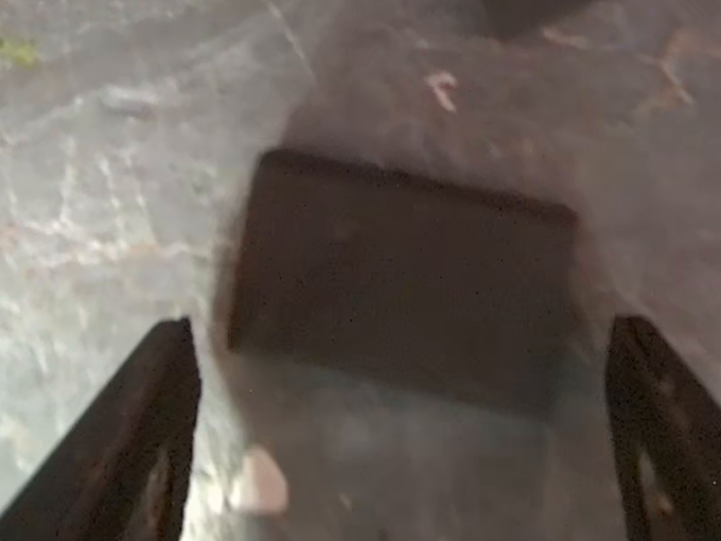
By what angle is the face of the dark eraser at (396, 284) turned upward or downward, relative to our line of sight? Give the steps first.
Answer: Normal (right, down, forward): (-0.16, 0.28, -0.95)
Result: 17° down.
